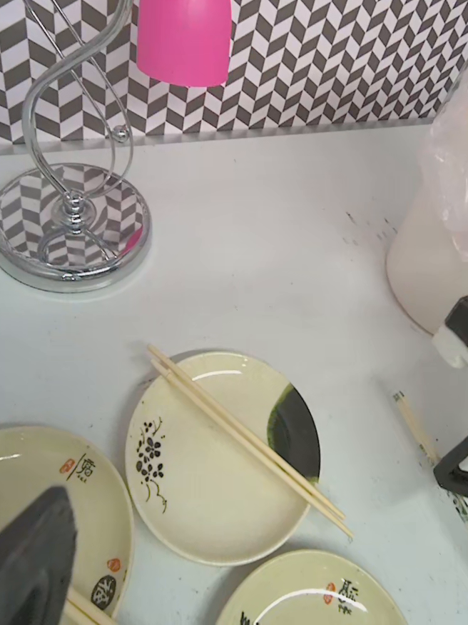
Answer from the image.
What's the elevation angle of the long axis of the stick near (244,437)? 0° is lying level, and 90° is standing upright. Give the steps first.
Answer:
Ends: left (145,350); right (355,532)
Axis, right to left (right, down, forward): x=-0.79, y=-0.58, z=0.20
Up: x=0.21, y=-0.55, z=-0.81
Result: 0 degrees
